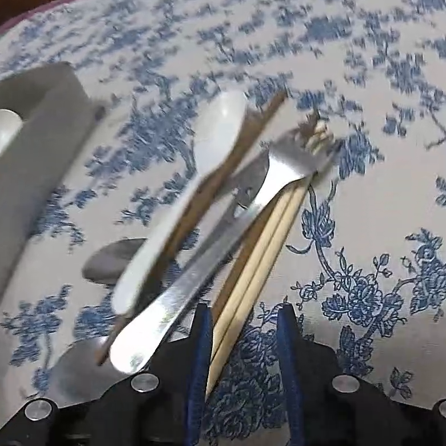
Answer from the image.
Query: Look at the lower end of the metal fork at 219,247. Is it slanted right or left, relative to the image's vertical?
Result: left
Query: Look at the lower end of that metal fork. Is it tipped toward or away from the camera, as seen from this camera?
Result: toward
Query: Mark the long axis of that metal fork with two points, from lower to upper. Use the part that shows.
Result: 117,370 and 322,125
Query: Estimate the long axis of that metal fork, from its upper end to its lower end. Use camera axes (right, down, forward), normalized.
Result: [-0.62, 0.72, -0.30]
